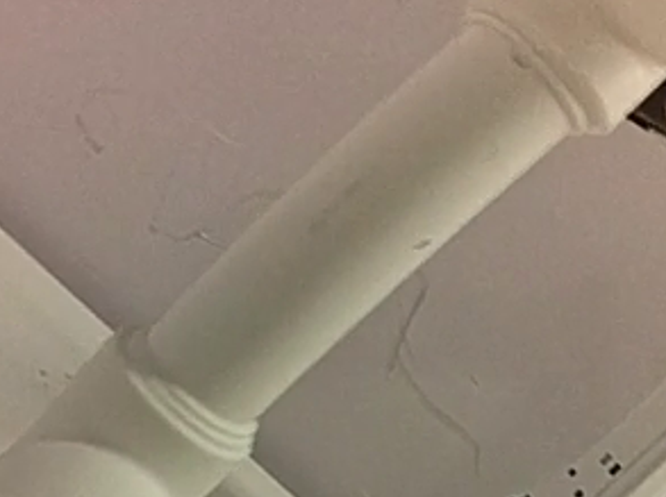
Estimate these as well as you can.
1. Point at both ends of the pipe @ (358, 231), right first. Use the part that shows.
(537, 71) and (186, 398)
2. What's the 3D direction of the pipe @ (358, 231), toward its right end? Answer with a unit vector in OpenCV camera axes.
[0.72, -0.69, -0.04]
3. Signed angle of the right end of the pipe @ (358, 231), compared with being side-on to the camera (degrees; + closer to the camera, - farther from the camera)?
0
